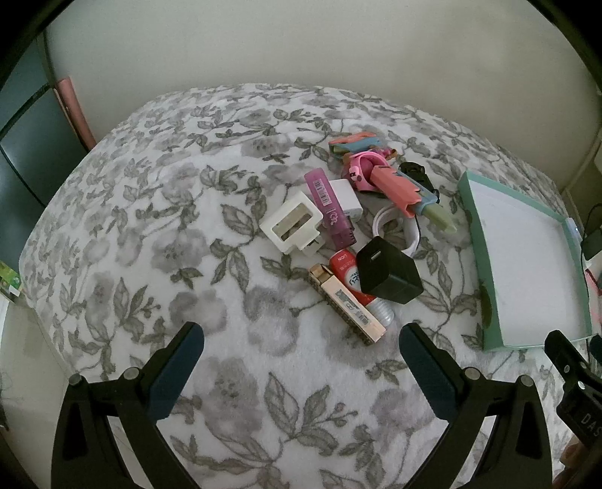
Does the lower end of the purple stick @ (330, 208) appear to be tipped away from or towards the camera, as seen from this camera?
towards the camera
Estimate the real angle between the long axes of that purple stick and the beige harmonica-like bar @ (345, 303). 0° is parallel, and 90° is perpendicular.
26 deg
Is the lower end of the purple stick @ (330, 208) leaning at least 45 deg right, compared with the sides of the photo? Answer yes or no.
no
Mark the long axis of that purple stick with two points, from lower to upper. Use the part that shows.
(348, 247) and (311, 170)
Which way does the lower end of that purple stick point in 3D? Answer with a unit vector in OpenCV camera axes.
x=0.40, y=0.90, z=-0.15
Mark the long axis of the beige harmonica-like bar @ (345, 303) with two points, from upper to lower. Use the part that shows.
(312, 266) and (379, 339)
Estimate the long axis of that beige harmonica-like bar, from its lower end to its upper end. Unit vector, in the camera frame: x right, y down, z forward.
x=-0.61, y=-0.65, z=0.46
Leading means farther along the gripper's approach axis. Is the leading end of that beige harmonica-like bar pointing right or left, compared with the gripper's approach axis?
left
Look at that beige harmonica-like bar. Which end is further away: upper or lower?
the upper end
